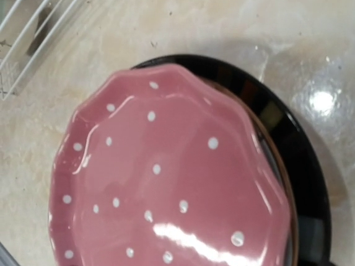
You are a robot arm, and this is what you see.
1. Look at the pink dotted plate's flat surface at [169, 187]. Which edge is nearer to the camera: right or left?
Right
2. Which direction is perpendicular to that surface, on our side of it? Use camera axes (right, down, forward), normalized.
[-0.63, -0.09, -0.77]
